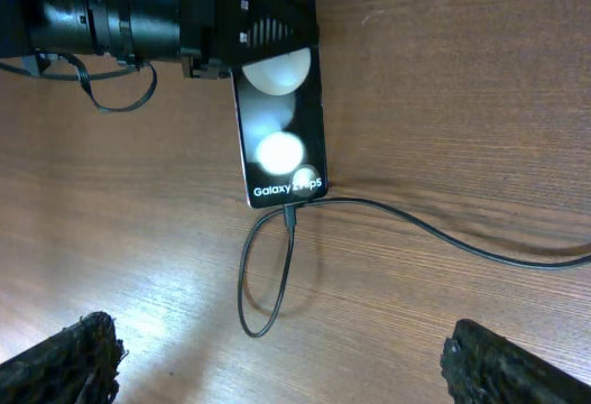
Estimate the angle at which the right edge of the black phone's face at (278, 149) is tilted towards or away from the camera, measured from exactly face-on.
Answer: Away by 7 deg
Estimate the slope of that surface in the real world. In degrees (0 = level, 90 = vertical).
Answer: 37 deg
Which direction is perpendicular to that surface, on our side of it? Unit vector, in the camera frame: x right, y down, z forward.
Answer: x=0.16, y=0.17, z=-0.97
